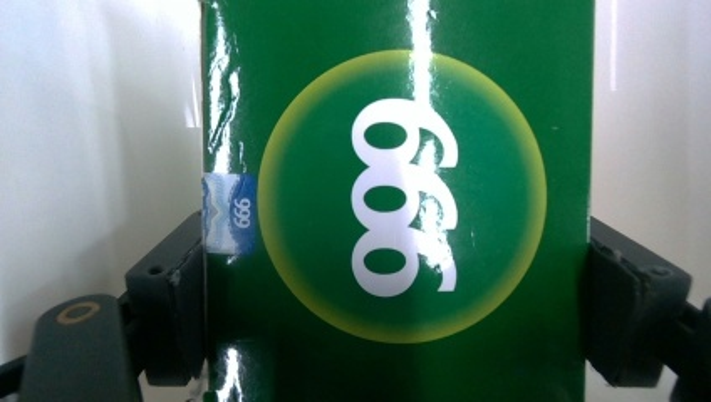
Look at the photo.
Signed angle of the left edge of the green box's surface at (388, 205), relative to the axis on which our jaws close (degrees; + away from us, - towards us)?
0
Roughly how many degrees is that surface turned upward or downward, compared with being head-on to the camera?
Downward by 3°
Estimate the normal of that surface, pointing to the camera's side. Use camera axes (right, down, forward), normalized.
[0.01, 0.05, -1.00]
